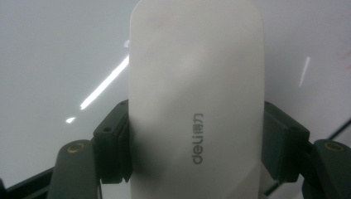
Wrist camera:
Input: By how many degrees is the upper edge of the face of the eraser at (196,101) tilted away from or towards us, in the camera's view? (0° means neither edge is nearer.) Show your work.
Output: Normal (right, down, forward): [0.00, 0.00, -1.00]
Result: 0 degrees
